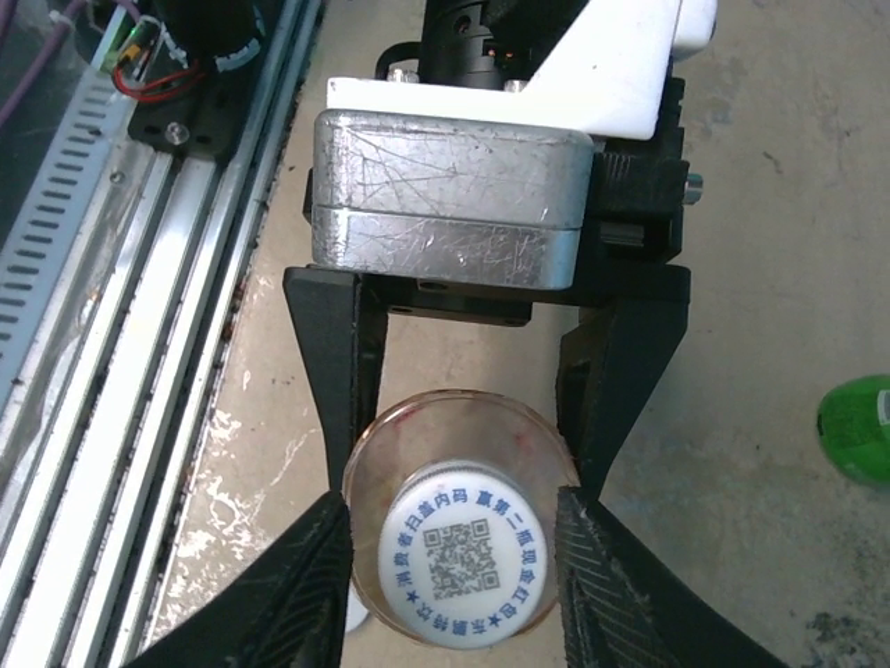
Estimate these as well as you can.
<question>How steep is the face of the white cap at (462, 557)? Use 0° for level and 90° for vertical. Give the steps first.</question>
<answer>Normal (right, down, forward): x=-0.04, y=-0.04, z=-1.00
Up: x=0.10, y=-0.30, z=-0.95
Result: 17 degrees</answer>
